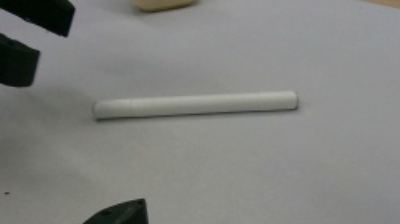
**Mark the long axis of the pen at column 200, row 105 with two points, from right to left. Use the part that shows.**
column 298, row 100 and column 92, row 110

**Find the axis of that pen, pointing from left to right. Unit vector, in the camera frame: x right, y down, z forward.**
[0.97, -0.07, -0.22]

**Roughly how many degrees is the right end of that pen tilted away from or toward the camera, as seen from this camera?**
14° toward the camera

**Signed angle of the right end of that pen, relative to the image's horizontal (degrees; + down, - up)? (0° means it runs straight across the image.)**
-3

